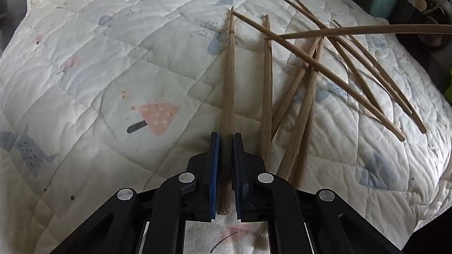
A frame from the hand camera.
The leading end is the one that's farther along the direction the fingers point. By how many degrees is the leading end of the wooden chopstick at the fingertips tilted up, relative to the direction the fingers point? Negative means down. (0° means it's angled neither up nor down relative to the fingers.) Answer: 33
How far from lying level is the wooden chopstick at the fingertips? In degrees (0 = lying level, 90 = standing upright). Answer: 0 deg.
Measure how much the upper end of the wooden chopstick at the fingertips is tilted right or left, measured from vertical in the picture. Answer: 3 deg right.
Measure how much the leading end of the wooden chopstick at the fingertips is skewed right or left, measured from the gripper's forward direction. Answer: 3 deg right.
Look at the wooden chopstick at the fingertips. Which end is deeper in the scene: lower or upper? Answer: The upper end.
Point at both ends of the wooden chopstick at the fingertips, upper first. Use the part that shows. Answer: x=232, y=7 and x=222, y=214
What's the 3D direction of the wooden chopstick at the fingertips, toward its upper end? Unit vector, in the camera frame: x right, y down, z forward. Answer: (0.05, -0.86, 0.51)
